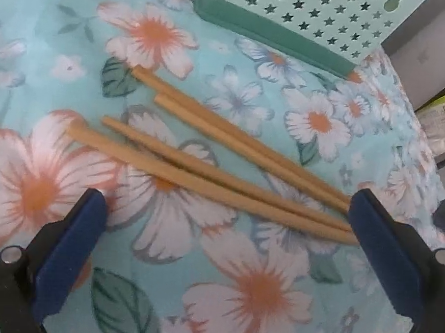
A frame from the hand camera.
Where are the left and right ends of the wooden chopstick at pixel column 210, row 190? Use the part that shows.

column 68, row 125 and column 357, row 241

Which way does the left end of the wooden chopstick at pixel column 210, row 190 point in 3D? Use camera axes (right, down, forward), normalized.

x=-0.85, y=-0.38, z=-0.37

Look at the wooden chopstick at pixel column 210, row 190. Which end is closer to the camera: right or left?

The left end.

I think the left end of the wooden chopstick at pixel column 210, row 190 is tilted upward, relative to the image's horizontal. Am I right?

Yes.

